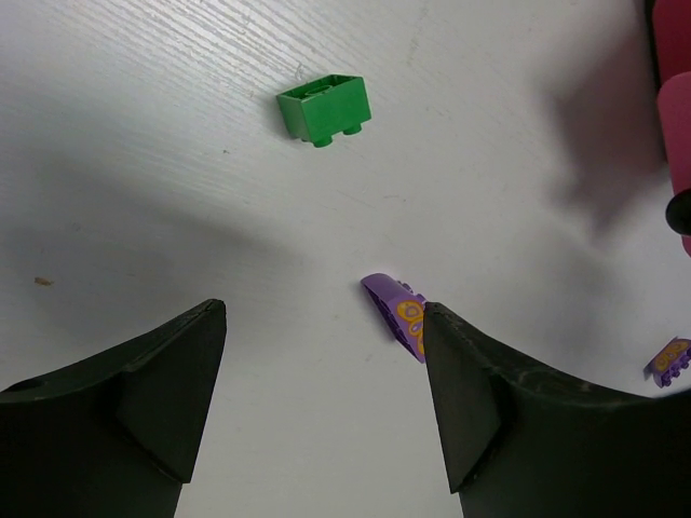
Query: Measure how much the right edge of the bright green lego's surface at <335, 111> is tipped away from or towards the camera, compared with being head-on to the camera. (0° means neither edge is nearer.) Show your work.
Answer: Normal (right, down, forward): (0.44, 0.36, -0.82)
Result: 25 degrees away
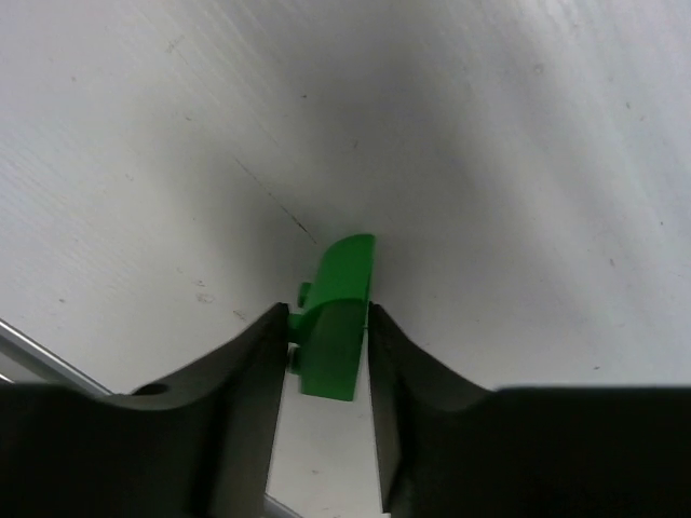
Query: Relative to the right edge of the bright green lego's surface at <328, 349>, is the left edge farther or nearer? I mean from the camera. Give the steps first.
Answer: Normal (right, down, forward): (-0.11, 0.46, -0.88)
Result: farther
